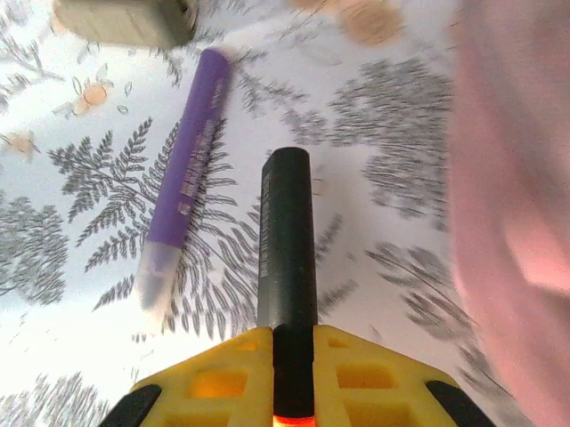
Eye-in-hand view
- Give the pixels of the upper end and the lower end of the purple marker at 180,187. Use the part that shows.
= 219,49 and 142,327
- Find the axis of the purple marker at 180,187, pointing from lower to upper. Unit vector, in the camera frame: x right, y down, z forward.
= (0.20, -0.96, 0.21)
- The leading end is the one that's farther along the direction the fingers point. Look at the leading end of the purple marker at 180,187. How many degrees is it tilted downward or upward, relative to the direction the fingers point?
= 52 degrees up.
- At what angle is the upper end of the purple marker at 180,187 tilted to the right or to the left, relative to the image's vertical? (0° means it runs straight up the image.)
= 15 degrees right.
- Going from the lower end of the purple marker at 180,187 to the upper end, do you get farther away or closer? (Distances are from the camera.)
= Farther away.
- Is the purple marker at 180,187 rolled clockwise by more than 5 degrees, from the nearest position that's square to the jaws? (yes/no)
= Yes.
